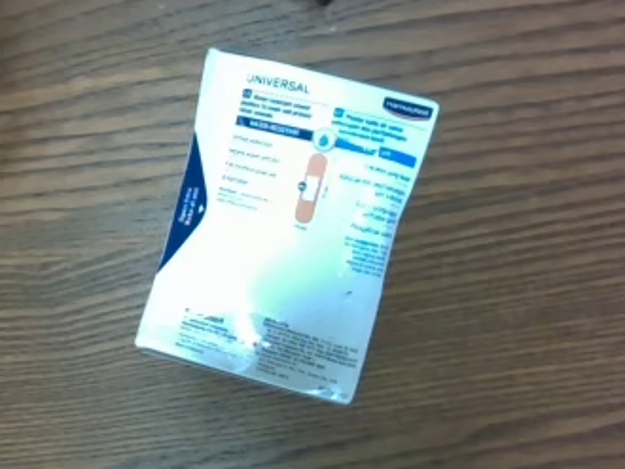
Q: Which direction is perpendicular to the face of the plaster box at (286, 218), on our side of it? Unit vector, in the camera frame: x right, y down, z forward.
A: (0.01, -0.01, -1.00)
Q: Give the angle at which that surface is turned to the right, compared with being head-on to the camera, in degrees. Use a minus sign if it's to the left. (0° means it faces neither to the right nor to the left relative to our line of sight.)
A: -2
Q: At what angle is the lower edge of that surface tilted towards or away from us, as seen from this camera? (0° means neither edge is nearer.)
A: 2 deg towards us
